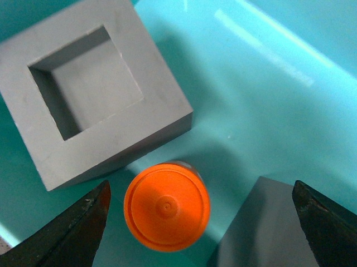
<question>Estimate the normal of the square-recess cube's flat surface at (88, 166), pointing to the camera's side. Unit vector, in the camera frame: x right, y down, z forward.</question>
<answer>x=-0.03, y=-0.13, z=-0.99</answer>
